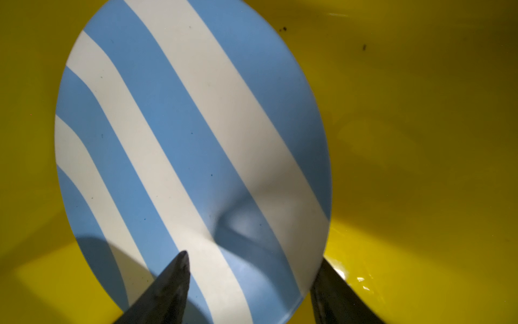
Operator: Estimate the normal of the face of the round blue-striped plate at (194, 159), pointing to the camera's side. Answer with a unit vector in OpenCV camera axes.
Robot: (-0.34, 0.16, -0.93)
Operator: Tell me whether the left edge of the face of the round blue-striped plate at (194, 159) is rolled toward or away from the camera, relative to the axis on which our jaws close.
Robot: Away.
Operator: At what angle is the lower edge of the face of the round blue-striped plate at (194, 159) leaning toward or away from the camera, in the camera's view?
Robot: Away by 11 degrees.
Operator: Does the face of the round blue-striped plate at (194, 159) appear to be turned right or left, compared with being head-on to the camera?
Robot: Left.
